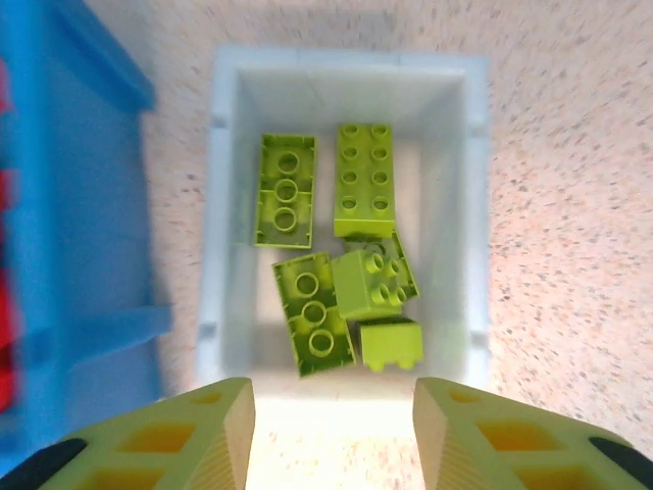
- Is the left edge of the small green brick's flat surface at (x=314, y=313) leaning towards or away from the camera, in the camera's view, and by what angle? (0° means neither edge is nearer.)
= 3 degrees away from the camera.
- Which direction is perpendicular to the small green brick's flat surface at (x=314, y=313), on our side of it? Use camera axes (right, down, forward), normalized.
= x=-0.02, y=-0.12, z=-0.99
